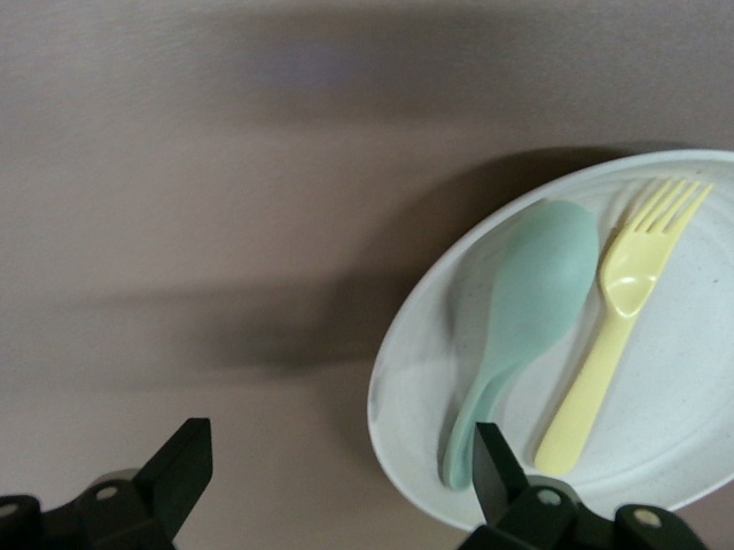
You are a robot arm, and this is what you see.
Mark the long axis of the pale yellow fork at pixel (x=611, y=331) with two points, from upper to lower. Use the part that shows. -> (x=672, y=175) and (x=553, y=478)
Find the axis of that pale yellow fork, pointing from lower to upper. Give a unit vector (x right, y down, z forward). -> [0.07, -0.89, -0.45]
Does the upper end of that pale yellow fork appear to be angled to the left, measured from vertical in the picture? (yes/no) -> no
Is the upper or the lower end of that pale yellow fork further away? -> lower
